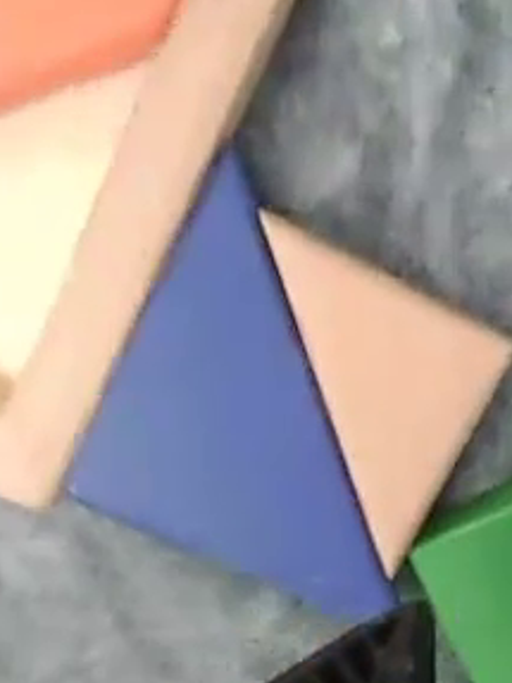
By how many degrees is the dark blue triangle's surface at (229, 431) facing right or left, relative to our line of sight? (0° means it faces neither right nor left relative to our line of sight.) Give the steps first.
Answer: Normal (right, down, forward): (-0.13, 0.13, -0.98)
Result: Left by 9 degrees.
